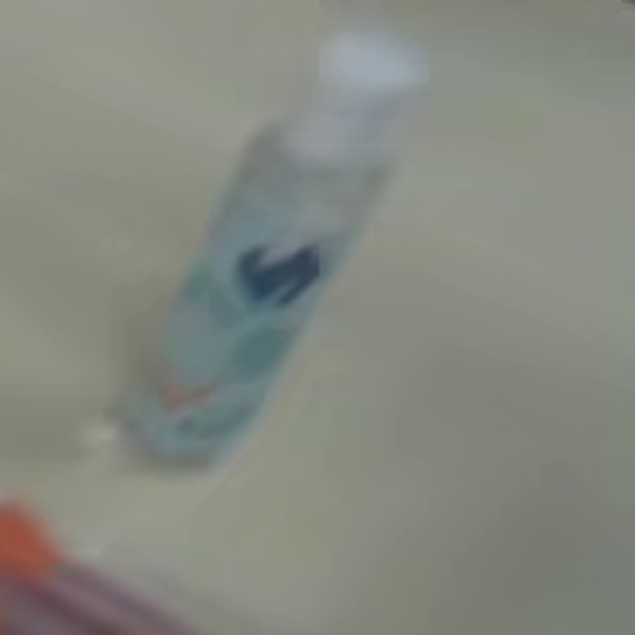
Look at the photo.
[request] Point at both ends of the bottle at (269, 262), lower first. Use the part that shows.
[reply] (164, 459) and (393, 32)
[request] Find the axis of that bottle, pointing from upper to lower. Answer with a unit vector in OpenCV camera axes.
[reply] (-0.41, 0.84, 0.35)
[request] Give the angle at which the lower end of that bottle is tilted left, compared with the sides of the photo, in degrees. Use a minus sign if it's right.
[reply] 28
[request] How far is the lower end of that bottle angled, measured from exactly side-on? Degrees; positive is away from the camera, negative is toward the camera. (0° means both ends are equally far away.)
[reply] 20
